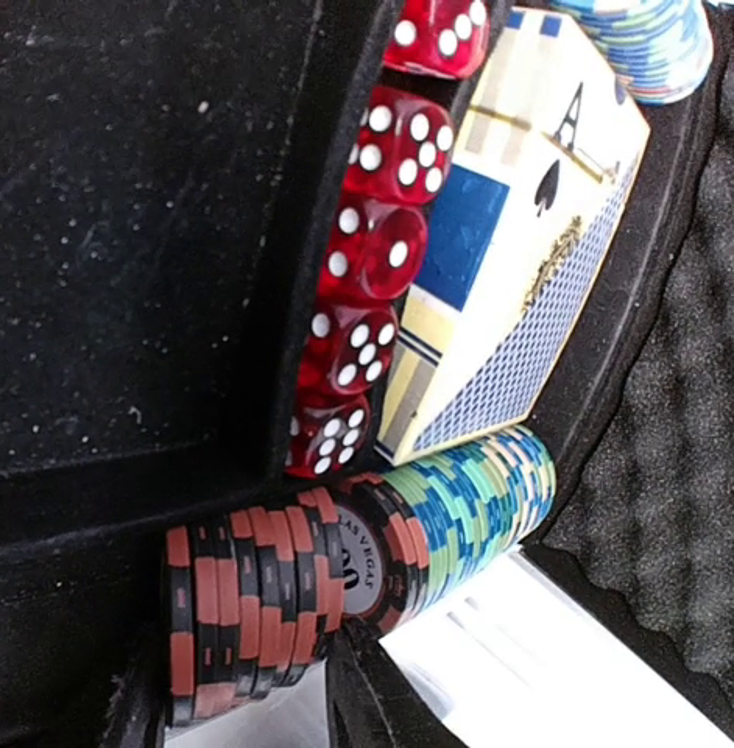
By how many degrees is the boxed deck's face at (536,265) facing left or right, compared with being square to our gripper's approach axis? 31 degrees right
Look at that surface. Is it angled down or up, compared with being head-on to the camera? Down
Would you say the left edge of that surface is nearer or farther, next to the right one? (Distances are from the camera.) Nearer
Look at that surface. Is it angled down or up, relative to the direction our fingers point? Down
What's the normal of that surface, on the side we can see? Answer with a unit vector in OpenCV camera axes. (0.66, 0.53, -0.54)
